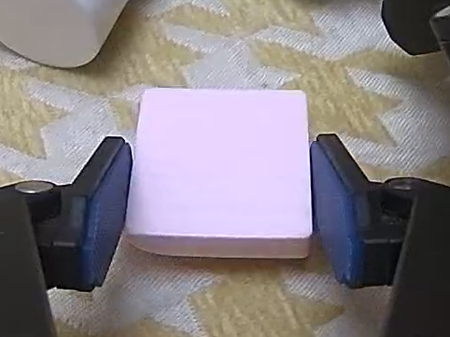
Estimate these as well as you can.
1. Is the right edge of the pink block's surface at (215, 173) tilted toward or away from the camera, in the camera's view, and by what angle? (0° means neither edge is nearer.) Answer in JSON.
{"direction": "toward", "degrees": 5}
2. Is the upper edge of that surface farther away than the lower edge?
yes
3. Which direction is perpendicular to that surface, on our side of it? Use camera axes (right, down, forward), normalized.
[-0.07, -0.45, -0.89]
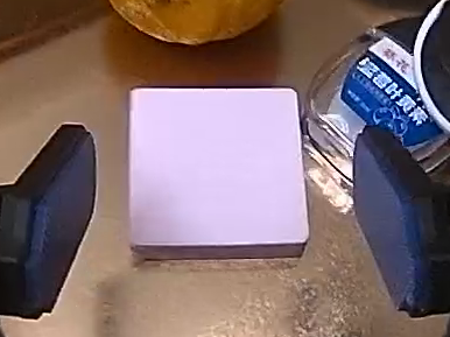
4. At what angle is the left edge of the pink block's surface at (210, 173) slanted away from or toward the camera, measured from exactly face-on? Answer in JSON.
{"direction": "toward", "degrees": 2}
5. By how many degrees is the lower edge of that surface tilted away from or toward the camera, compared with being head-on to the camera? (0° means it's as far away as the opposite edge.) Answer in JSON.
{"direction": "toward", "degrees": 22}
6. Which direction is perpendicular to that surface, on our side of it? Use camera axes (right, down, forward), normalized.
[0.05, -0.38, -0.93]
